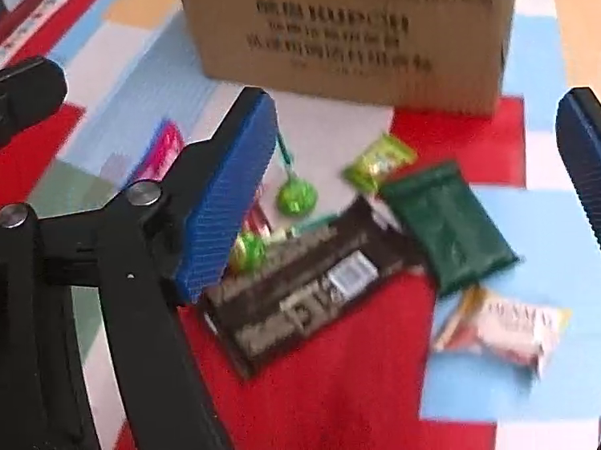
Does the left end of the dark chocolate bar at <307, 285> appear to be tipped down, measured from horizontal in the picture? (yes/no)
Yes

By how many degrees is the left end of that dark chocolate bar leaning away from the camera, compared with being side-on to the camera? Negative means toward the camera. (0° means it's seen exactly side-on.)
-5

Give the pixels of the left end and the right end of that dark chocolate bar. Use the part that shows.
<214, 344> and <397, 219>

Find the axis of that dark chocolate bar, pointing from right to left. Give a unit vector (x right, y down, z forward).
x=-0.80, y=0.57, z=-0.16

